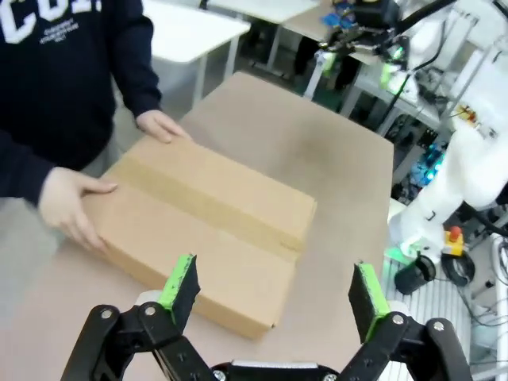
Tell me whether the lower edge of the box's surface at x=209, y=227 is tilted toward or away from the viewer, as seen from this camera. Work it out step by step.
Normal (right, down, forward): [0.20, -0.62, -0.76]
Result: toward the viewer
